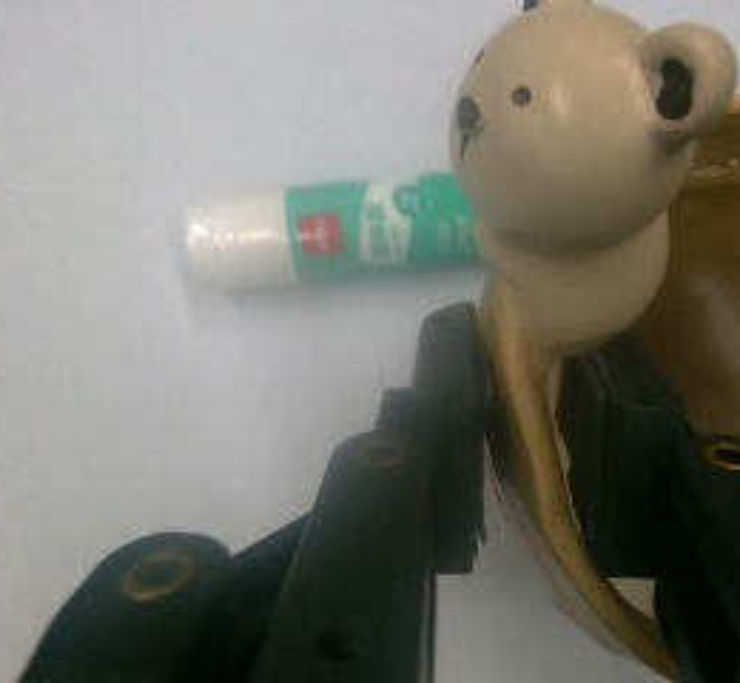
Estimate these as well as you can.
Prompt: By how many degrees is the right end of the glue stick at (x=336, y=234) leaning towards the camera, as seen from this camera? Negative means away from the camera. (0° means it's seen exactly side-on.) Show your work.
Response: Ends: right (x=473, y=216); left (x=189, y=254)
Axis, left to right (right, down, forward): [0.99, -0.14, -0.09]
Result: 7

